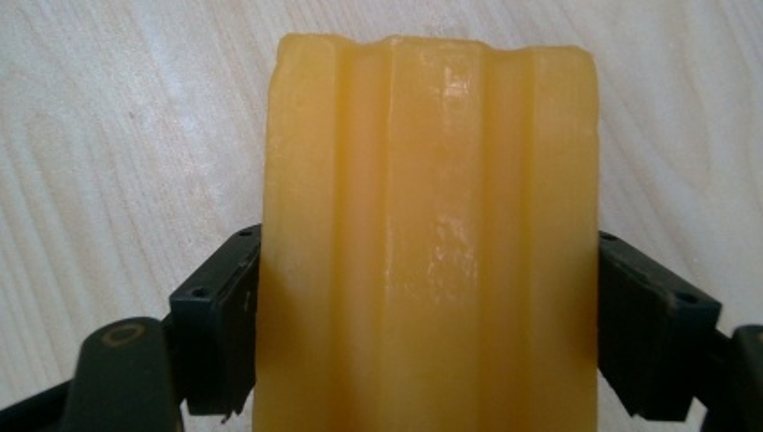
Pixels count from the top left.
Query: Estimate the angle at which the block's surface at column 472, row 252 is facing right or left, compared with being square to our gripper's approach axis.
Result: Right by 4 deg
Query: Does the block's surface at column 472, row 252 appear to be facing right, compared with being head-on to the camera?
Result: Yes
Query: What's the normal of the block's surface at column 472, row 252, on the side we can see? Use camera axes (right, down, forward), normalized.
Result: [0.08, -0.04, -1.00]
